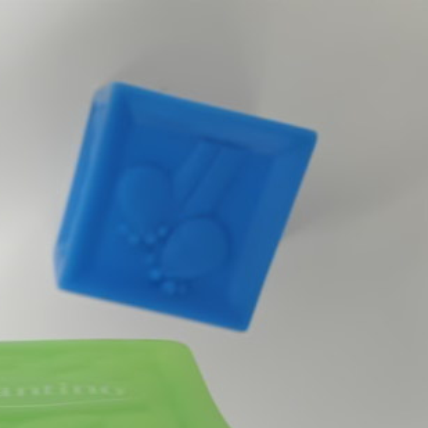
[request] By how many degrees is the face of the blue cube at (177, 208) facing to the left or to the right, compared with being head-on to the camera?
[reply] to the right by 12 deg
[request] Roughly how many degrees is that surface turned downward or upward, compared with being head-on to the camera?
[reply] downward by 5 deg
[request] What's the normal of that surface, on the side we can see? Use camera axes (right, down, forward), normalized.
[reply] (0.25, 0.10, -0.96)
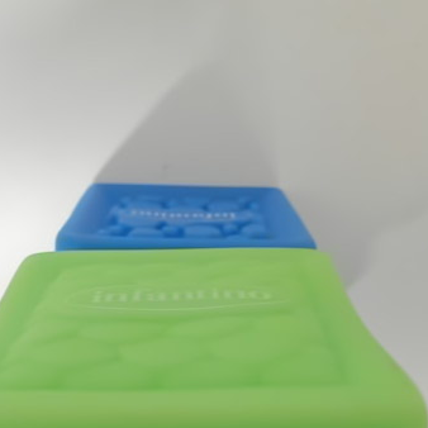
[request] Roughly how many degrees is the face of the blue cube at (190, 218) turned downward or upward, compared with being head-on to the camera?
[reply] upward by 74 deg
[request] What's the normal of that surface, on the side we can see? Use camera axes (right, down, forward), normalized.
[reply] (0.04, -0.96, -0.26)
